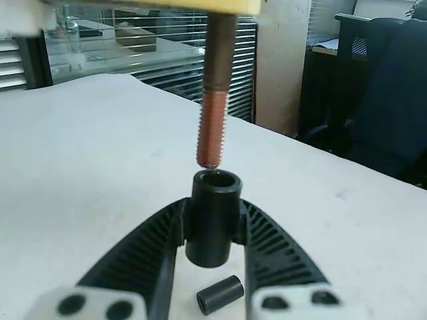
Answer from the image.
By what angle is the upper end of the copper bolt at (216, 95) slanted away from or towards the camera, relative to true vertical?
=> 5° away from the camera.
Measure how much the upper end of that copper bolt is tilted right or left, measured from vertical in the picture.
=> 6° right.
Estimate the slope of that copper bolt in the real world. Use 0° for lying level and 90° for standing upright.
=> 85°.
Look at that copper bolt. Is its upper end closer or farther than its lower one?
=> Closer.
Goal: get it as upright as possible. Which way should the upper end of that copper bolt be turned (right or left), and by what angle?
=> Turn it 2° left.
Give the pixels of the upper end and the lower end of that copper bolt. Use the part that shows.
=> (224, 14) and (208, 168)
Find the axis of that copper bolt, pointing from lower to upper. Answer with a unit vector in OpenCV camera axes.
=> (0.10, -0.90, -0.42)
